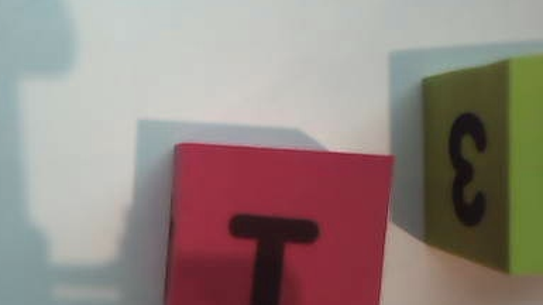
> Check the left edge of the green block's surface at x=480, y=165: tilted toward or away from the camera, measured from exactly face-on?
Away.
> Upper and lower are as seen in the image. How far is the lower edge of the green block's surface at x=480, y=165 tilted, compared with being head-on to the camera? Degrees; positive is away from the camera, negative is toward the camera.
3
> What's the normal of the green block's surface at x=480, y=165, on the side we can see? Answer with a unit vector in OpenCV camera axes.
[-0.99, 0.03, -0.15]
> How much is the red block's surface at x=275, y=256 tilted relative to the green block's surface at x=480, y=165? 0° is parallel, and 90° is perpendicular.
90 degrees.
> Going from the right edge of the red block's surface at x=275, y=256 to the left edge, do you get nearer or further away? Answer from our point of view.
Nearer.
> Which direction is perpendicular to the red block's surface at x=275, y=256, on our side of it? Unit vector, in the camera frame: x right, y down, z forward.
[0.16, -0.03, -0.99]
